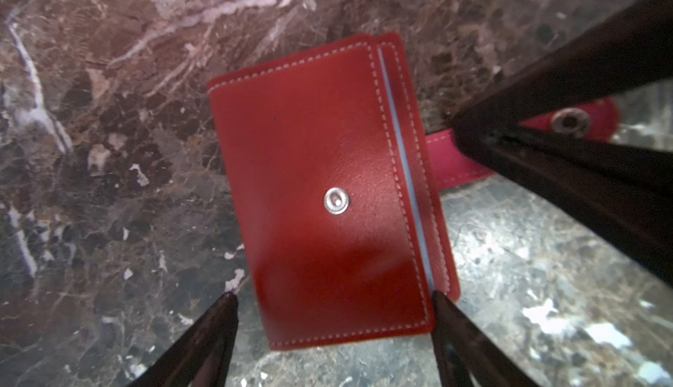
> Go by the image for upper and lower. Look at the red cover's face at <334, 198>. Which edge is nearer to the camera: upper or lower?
upper
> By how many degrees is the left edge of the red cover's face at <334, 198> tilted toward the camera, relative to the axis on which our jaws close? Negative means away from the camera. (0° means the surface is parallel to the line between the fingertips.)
-8
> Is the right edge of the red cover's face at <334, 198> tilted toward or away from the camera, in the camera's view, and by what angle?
toward by 7°
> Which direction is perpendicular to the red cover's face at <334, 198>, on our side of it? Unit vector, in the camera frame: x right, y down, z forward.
x=-0.11, y=0.16, z=-0.98
